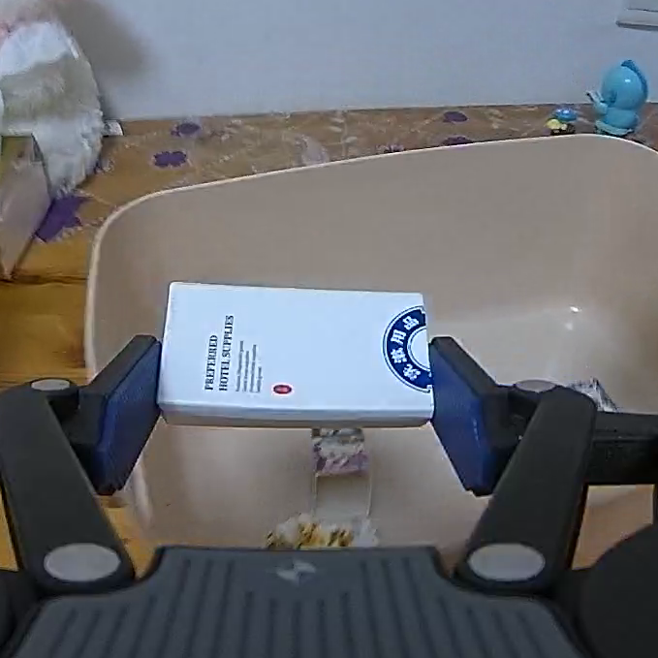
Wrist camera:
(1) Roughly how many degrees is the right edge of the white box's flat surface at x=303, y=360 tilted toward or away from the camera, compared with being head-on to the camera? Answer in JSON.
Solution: {"direction": "away", "degrees": 5}
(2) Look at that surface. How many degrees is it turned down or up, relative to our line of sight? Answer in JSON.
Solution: {"direction": "up", "degrees": 27}
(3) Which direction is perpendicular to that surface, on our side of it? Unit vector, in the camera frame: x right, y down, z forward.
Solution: (0.11, -0.49, -0.86)
